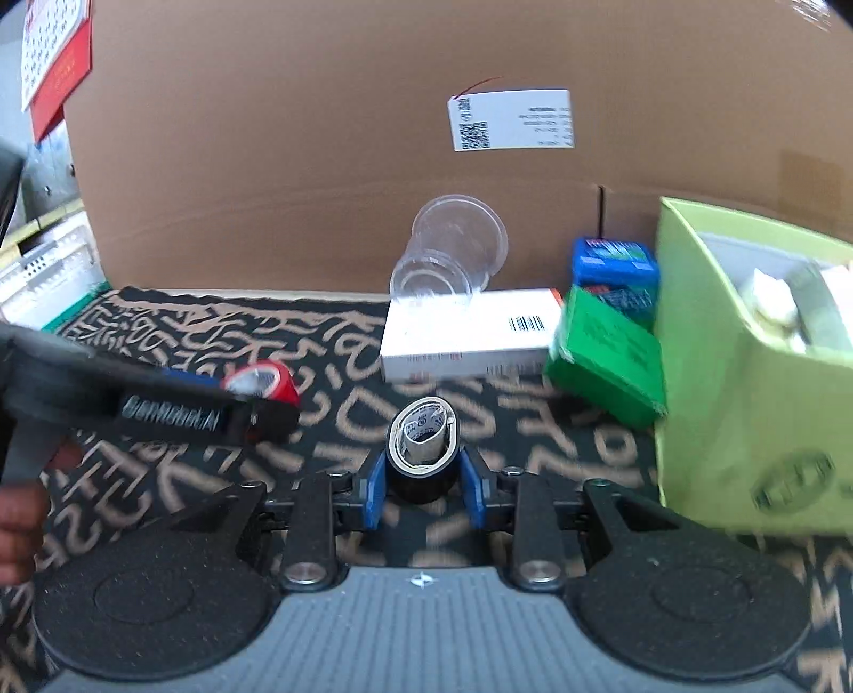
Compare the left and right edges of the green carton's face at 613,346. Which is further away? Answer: The right edge
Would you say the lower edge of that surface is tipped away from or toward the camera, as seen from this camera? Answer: Toward the camera
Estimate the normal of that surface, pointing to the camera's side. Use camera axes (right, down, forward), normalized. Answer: (0.28, -0.67, -0.69)
